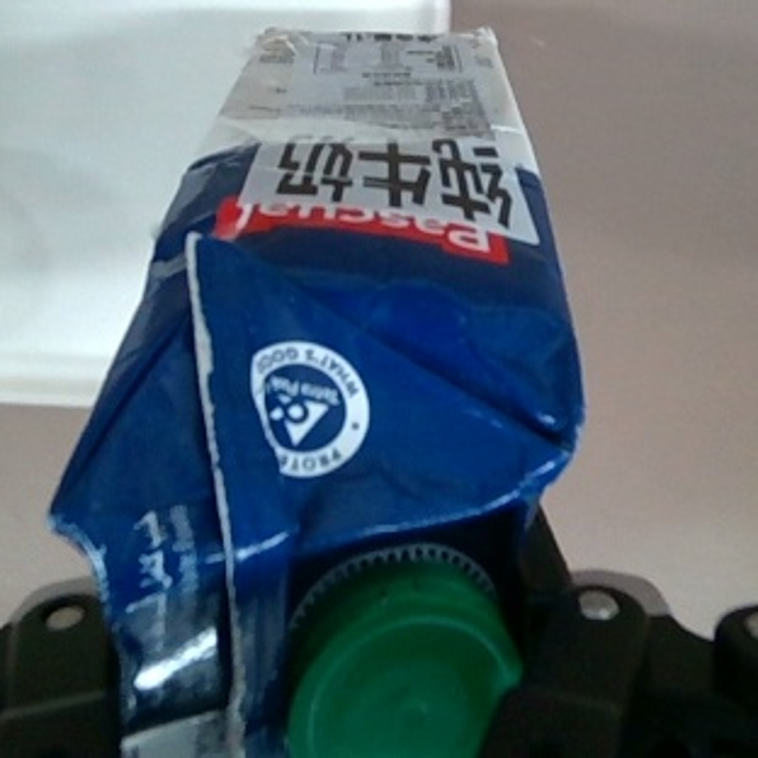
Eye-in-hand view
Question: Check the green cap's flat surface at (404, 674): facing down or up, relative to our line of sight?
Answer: down

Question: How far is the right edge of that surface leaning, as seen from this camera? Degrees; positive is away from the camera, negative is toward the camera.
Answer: 6

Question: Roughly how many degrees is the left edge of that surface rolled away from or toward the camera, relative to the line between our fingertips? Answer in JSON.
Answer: {"direction": "toward", "degrees": 5}

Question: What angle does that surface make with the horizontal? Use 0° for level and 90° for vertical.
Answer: 15°

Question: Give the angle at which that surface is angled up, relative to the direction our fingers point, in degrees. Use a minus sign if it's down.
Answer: -2

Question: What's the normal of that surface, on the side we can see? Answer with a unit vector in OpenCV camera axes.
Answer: [0.06, 0.35, -0.93]

